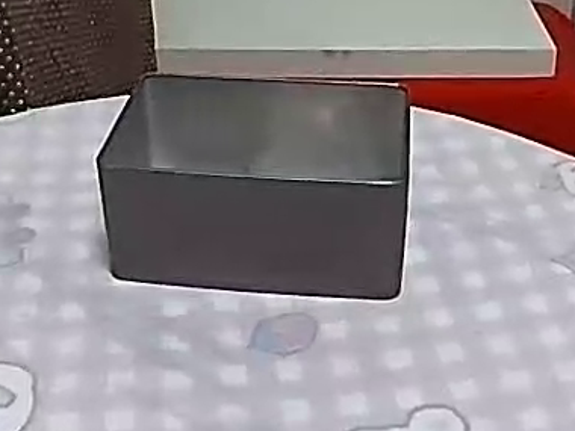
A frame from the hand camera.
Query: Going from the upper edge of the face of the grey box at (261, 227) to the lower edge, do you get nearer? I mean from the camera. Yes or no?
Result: No.
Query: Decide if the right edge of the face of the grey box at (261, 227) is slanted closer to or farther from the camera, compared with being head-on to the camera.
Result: Closer to the camera.
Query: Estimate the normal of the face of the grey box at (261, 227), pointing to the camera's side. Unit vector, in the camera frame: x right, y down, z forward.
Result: [-0.11, 0.58, -0.80]
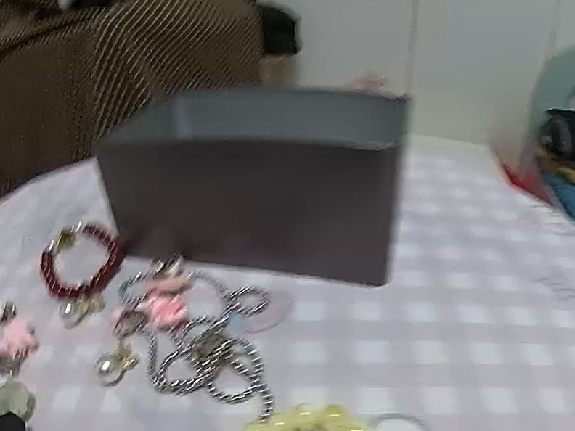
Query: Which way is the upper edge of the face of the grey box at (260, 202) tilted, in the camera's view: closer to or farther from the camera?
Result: Closer to the camera.
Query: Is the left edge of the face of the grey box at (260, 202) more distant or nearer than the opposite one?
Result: More distant.
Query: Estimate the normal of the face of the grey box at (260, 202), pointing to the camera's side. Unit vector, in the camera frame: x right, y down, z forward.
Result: [-0.28, 0.48, -0.83]
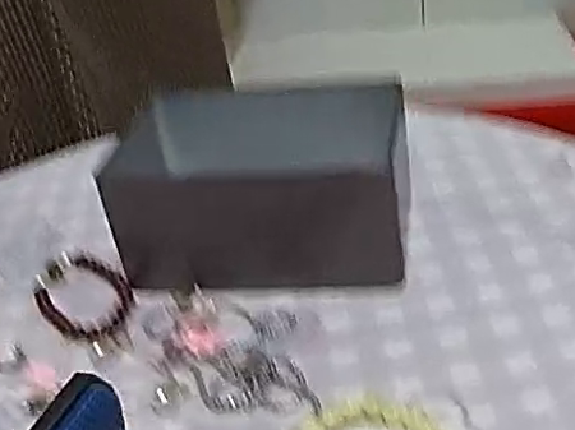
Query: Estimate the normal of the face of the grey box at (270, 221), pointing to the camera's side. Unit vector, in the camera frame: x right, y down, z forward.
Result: [-0.17, 0.55, -0.81]
